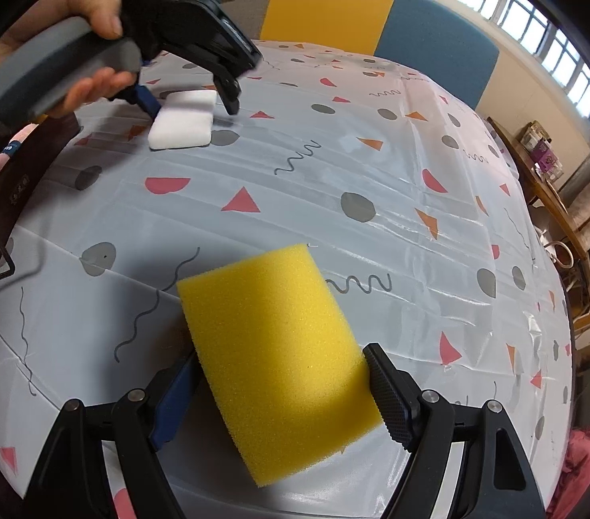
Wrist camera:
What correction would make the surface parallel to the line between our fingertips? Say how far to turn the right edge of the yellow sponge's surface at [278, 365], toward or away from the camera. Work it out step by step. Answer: Normal (right, down, forward): [0.13, -0.52, -0.84]
Line between the fingertips: [1.00, 0.01, 0.05]
Result: Turn it 5° toward the camera.
